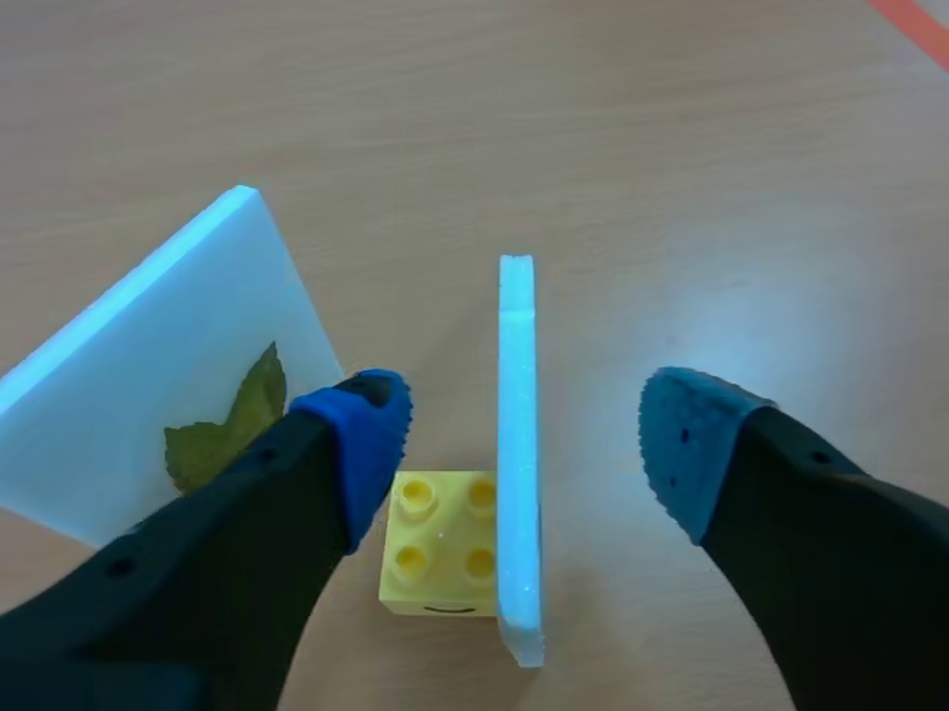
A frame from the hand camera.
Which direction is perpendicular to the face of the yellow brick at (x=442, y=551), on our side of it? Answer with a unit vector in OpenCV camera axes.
(-0.09, -0.51, -0.85)
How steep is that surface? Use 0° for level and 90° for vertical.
3°
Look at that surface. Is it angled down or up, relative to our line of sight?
Up
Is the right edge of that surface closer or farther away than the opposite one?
Closer
